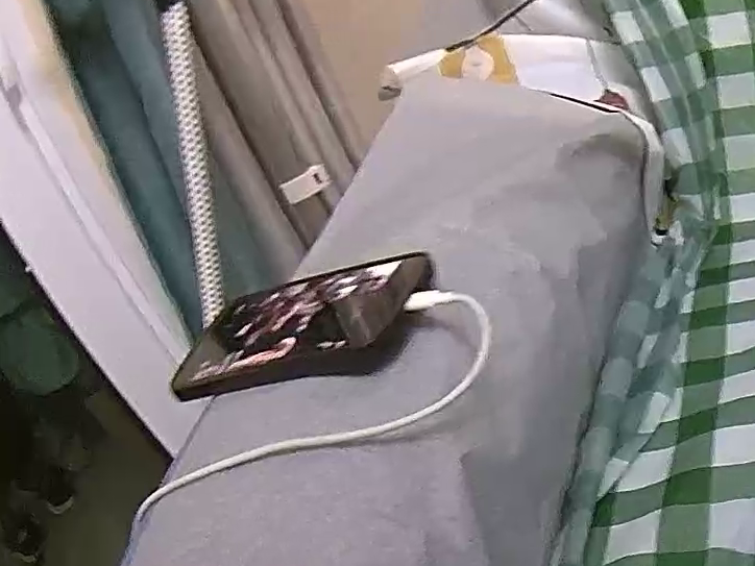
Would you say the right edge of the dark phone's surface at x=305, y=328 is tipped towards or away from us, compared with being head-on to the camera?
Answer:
Towards us
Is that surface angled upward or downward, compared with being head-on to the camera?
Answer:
Upward
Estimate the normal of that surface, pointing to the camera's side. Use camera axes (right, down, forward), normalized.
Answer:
x=-0.43, y=-0.79, z=-0.44
